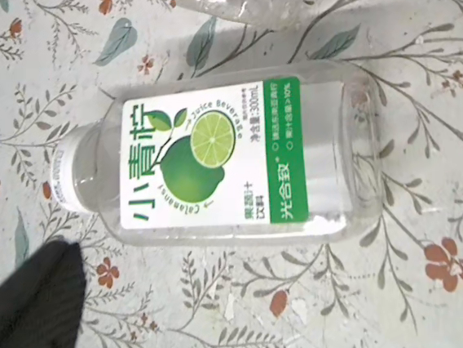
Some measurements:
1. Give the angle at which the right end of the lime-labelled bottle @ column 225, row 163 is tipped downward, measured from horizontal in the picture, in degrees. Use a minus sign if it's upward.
-6
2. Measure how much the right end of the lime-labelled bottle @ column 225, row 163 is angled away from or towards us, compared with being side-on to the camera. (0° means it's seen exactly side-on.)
35° towards us
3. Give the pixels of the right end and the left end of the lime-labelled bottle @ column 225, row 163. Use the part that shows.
column 384, row 146 and column 50, row 180
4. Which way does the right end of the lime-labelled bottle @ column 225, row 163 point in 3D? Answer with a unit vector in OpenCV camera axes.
[0.85, -0.05, -0.53]
